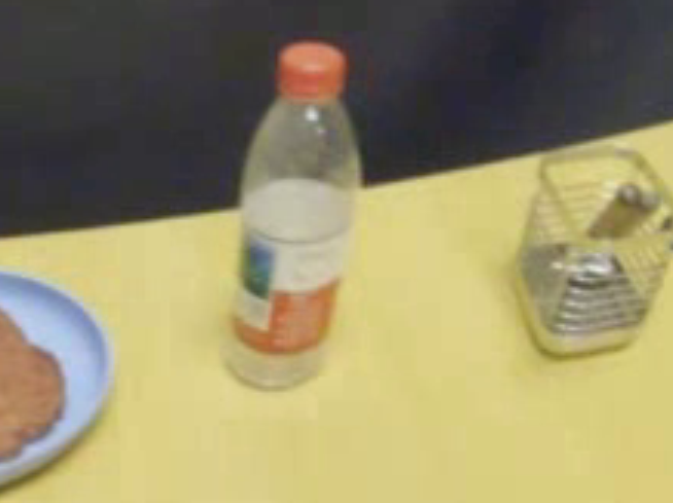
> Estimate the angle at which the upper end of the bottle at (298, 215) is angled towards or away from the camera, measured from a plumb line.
away by 6 degrees
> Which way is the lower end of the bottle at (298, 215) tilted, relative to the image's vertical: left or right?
left
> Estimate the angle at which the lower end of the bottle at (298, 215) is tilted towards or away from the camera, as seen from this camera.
away by 29 degrees
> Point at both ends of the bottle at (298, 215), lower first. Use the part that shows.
(266, 387) and (315, 41)
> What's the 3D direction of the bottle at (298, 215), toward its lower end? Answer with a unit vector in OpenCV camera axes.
[-0.12, 0.86, 0.50]
